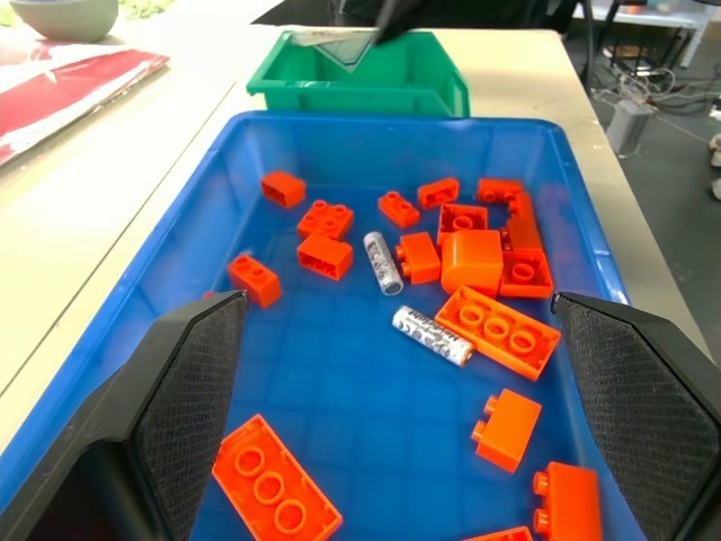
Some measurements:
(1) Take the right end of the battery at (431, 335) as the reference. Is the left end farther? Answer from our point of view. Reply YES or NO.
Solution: YES
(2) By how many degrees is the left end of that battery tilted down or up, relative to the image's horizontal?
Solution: 32 degrees up
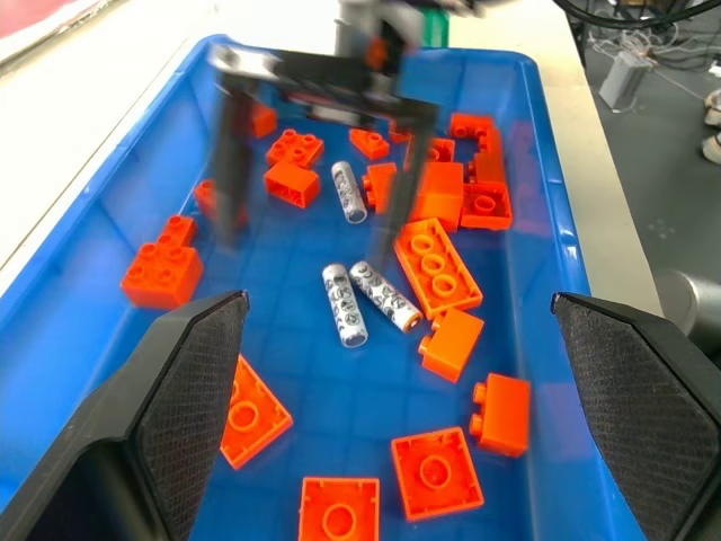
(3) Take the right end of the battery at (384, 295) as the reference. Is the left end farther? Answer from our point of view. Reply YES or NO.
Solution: YES
